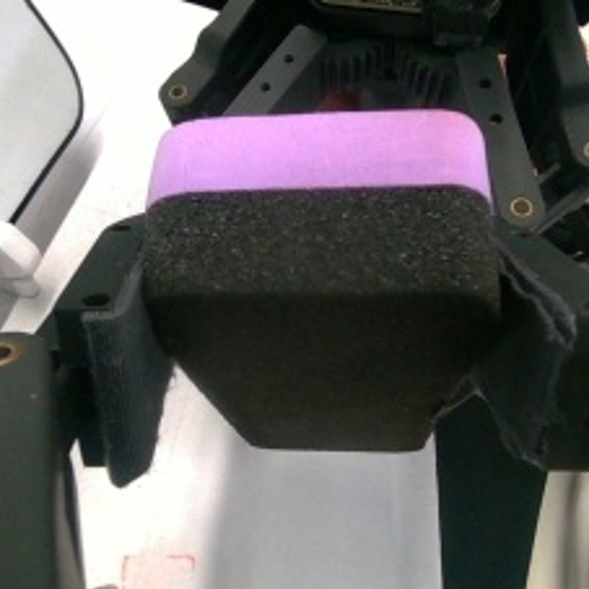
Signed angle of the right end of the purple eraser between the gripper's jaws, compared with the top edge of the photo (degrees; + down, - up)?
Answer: -4
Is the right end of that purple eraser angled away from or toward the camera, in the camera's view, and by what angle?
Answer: 5 degrees away
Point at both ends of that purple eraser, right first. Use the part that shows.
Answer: column 491, row 142 and column 145, row 169
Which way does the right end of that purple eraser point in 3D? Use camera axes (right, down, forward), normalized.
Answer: (1.00, -0.08, 0.02)
